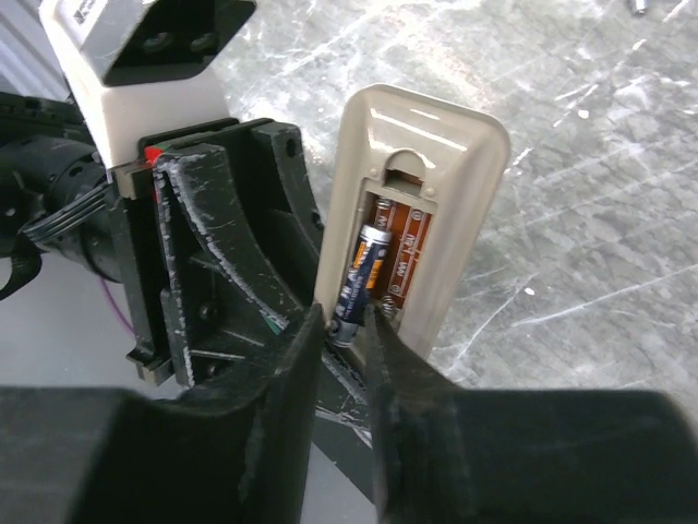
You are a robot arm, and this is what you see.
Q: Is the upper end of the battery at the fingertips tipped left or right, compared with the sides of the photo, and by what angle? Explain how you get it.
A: Ends: upper column 379, row 228; lower column 336, row 345
Result: 20° right.
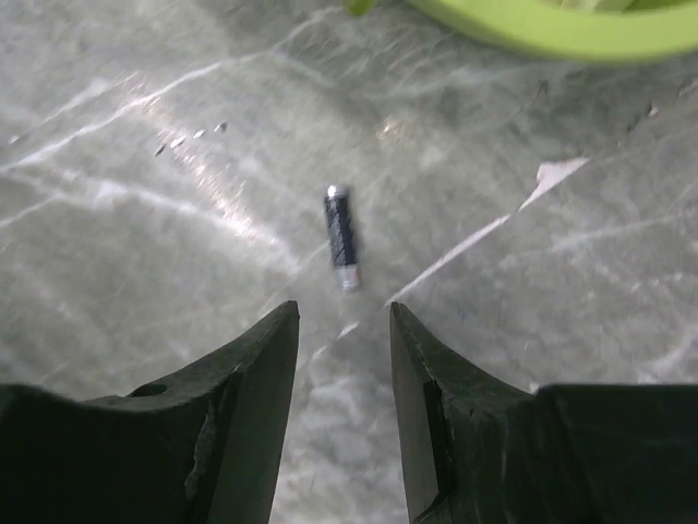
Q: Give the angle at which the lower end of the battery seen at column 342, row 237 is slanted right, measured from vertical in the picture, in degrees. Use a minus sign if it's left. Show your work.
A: Ends: lower column 350, row 290; upper column 333, row 184
Result: 9
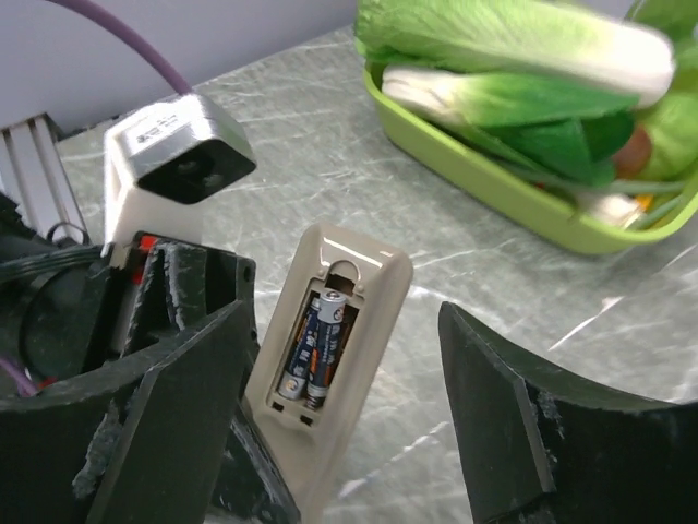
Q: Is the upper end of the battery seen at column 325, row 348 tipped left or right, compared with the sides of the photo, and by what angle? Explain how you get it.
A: Ends: upper column 335, row 290; lower column 314, row 409
Result: 10° right.
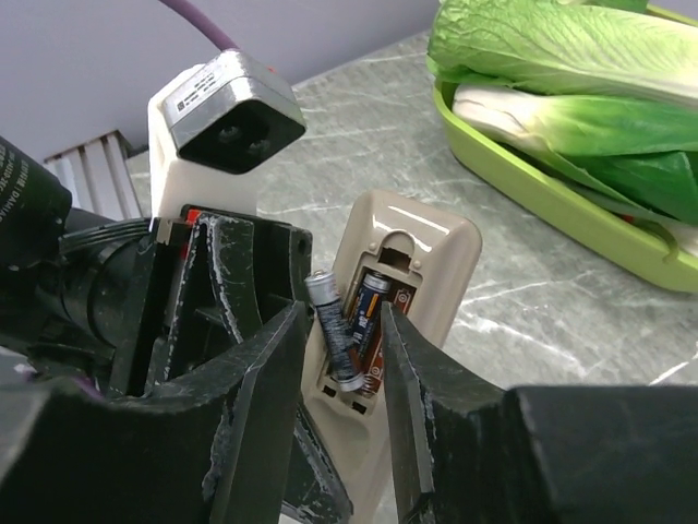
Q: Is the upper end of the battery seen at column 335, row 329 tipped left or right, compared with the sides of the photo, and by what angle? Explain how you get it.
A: Ends: upper column 318, row 270; lower column 353, row 390
Result: 16° left.
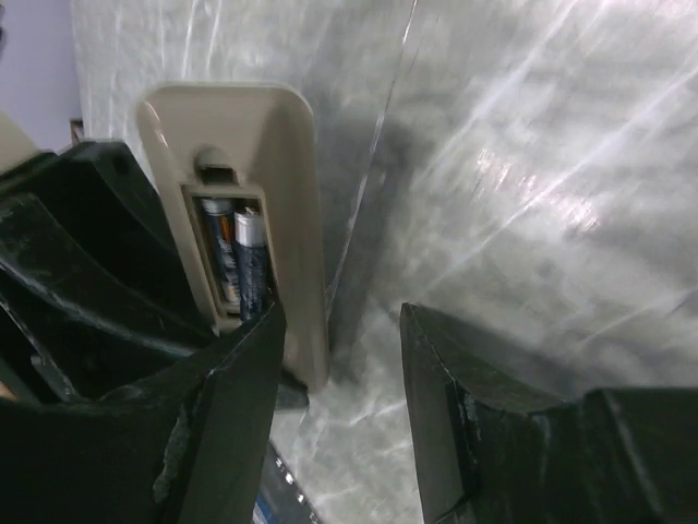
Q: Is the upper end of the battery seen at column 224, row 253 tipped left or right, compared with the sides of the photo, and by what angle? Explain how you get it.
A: Ends: upper column 215, row 197; lower column 233, row 307
Result: 9° left.
